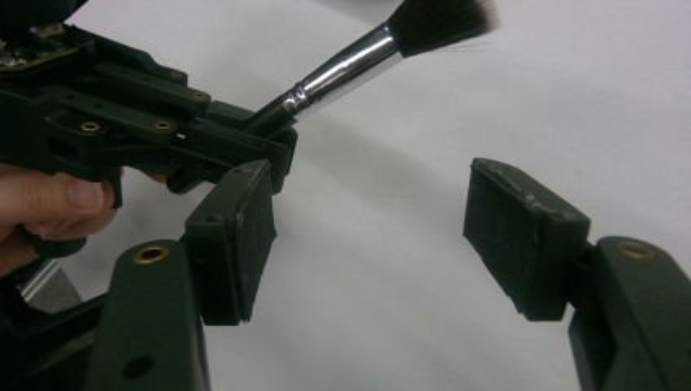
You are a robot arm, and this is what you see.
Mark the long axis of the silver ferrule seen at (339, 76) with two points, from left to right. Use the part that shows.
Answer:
(287, 112) and (393, 39)
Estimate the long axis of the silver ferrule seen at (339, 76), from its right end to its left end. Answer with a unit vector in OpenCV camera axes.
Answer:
(-0.82, 0.46, 0.34)
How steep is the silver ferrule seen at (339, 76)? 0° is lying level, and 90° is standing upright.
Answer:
15 degrees
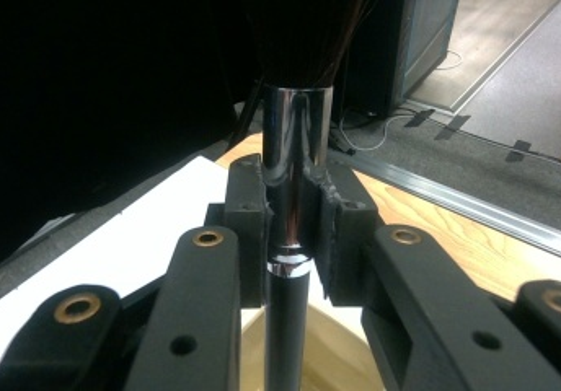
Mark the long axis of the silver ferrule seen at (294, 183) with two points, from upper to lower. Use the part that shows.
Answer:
(299, 87) and (289, 277)
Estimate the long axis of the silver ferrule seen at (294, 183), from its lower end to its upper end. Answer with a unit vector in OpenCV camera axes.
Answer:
(0.04, -0.96, -0.27)
